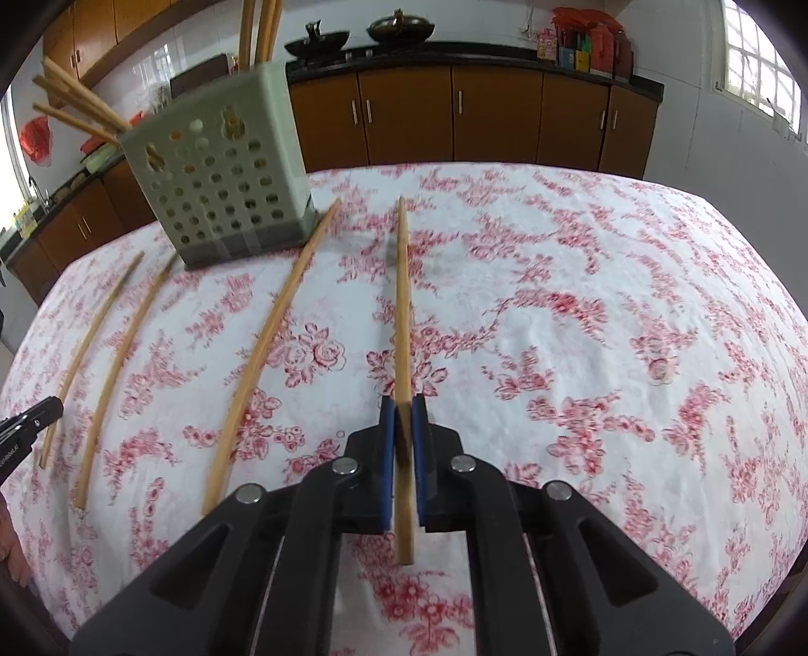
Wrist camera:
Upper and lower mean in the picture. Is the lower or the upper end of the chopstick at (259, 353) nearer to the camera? the lower end
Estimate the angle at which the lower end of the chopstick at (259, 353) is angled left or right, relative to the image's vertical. 22 deg left
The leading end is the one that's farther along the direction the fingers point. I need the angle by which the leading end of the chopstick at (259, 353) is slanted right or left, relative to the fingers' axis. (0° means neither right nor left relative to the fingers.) 7 deg right
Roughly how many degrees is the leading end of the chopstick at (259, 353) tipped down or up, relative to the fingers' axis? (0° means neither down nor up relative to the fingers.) 36 deg up
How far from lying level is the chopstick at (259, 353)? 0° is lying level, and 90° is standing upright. 0 deg
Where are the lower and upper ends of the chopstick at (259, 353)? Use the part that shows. (206, 517) and (338, 198)
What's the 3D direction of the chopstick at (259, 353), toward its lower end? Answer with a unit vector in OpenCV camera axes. (-0.10, 0.77, -0.63)
